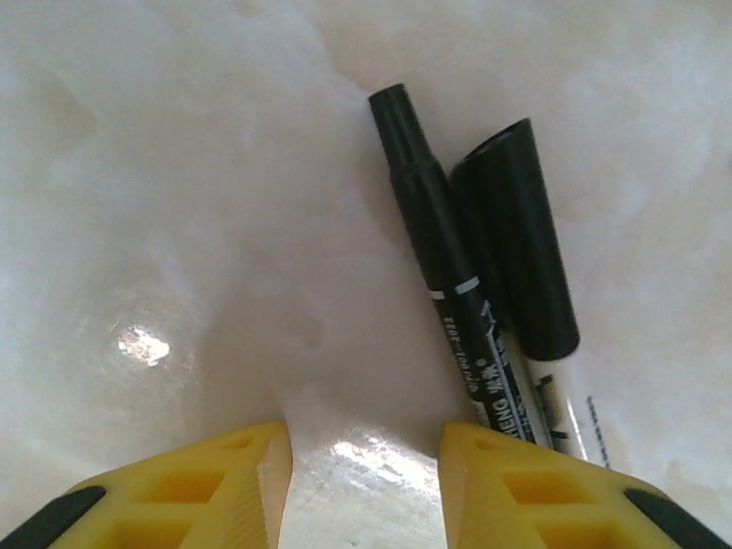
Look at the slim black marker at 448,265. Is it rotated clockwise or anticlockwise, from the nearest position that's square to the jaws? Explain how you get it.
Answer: Ends: upper 386,88; lower 512,447
Axis, lower to upper (right, down, forward): x=-0.36, y=-0.91, z=-0.21
Fingers: x=-0.01, y=-0.43, z=0.90
Result: Anticlockwise.
